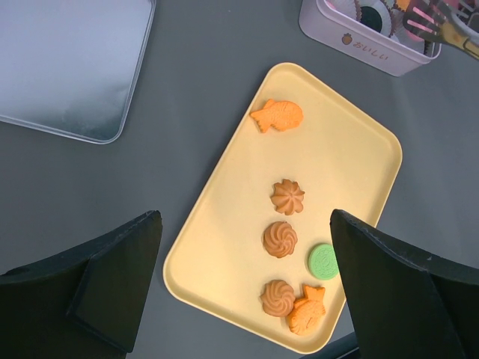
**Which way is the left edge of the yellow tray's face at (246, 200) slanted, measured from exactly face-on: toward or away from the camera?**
toward the camera

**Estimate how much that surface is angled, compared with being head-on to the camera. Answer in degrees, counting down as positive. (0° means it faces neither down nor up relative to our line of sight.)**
0

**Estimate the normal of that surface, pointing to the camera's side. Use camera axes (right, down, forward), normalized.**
x=0.28, y=-0.07, z=-0.96

